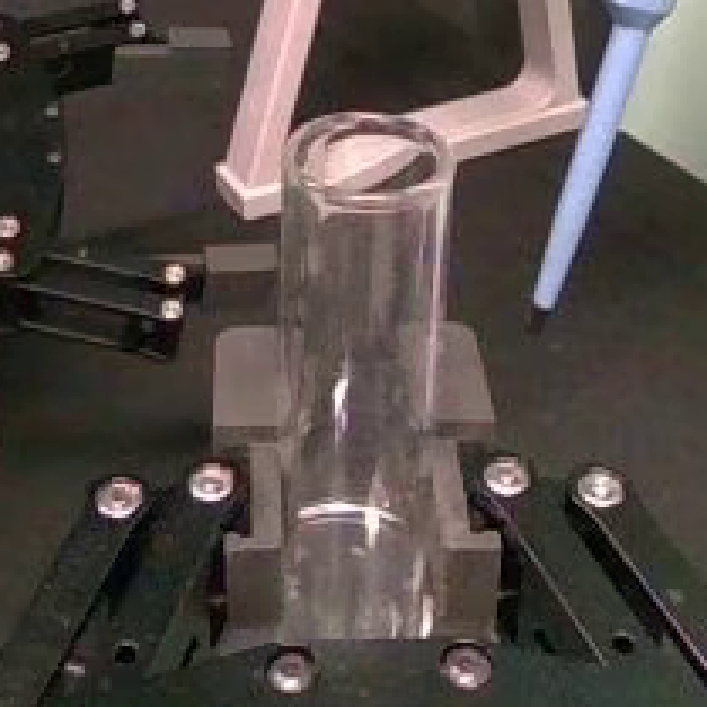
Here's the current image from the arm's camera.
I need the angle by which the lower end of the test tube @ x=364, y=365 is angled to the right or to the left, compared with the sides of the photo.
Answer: Left by 1 deg.
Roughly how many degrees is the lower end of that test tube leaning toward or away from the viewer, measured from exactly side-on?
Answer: Away by 32 deg.
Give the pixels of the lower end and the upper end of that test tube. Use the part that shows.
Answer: x=356, y=645 and x=370, y=113
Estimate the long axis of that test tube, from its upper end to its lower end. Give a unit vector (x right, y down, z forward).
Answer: x=-0.03, y=0.87, z=0.50
